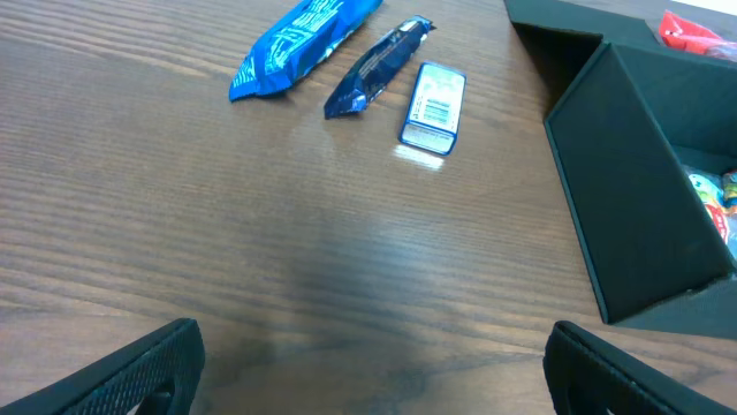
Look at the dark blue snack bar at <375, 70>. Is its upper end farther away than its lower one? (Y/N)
Y
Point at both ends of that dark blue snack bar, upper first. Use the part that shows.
<426, 16> and <329, 120>
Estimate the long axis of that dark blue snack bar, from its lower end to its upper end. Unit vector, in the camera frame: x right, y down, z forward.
[0.48, -0.70, 0.53]
